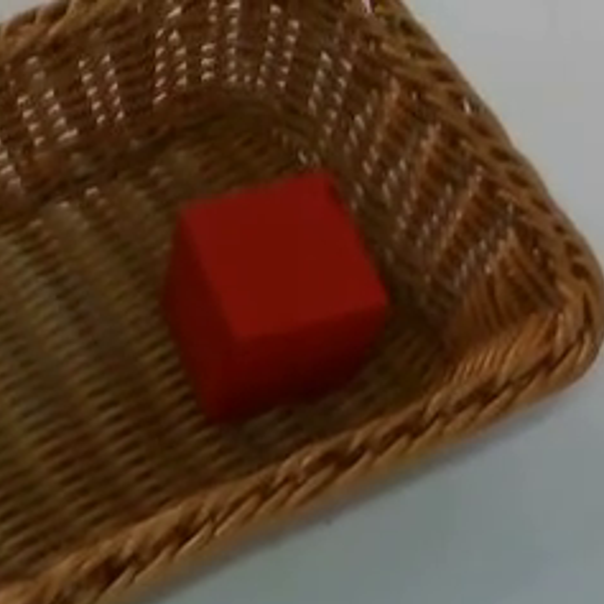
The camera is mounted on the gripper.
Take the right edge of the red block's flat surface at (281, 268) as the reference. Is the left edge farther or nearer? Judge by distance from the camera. Nearer.
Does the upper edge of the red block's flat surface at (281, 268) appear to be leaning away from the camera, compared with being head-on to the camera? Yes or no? Yes.
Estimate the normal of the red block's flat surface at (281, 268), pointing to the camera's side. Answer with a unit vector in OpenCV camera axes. x=0.17, y=-0.55, z=-0.82
